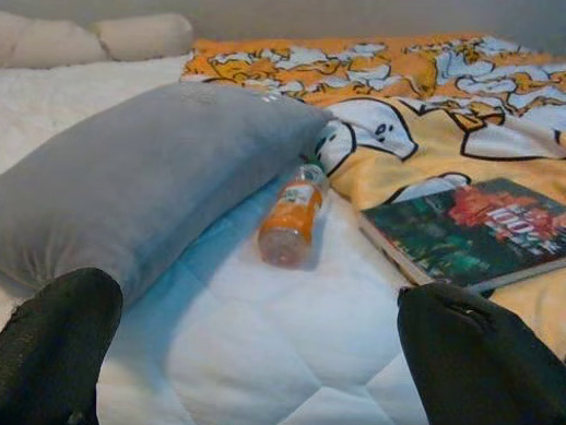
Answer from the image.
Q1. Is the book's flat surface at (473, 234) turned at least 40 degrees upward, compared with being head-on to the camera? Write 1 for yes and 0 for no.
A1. 1

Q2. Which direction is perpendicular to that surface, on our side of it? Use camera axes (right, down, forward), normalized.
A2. (0.01, -0.85, -0.52)

